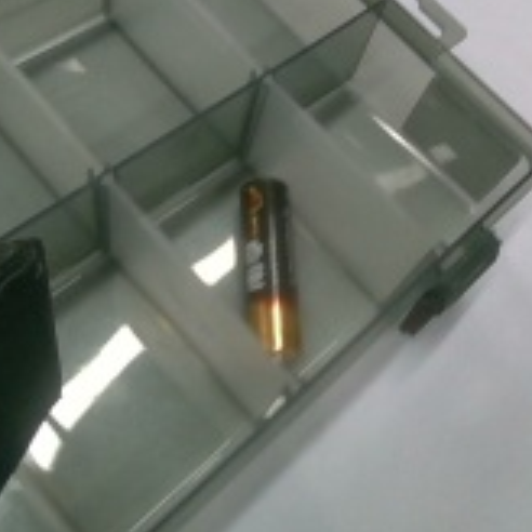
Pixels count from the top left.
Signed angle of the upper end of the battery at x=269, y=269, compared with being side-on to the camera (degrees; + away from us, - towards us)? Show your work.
Ends: upper x=259, y=179; lower x=278, y=360
Axis, lower to upper (right, down, forward): (-0.10, -0.96, 0.27)
Result: 16
